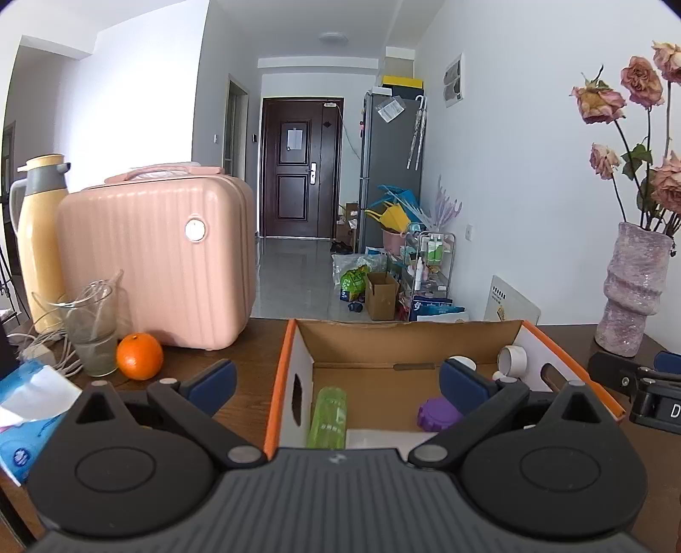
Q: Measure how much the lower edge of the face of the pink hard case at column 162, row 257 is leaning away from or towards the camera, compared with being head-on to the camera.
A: 19 degrees away from the camera
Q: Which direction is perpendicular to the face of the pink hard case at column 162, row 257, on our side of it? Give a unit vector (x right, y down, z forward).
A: (0.07, 0.34, -0.94)
